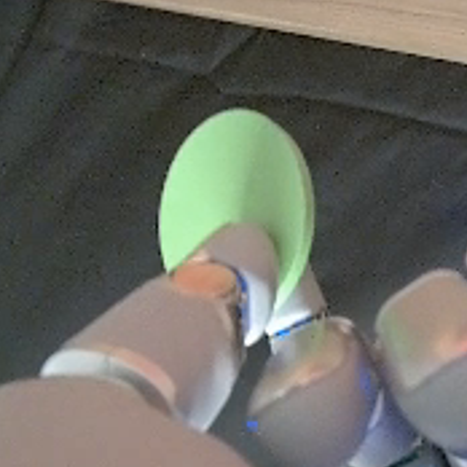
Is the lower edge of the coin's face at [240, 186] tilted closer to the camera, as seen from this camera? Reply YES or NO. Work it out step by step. Normal (right, down, forward): (-0.57, -0.23, -0.79)
Result: YES
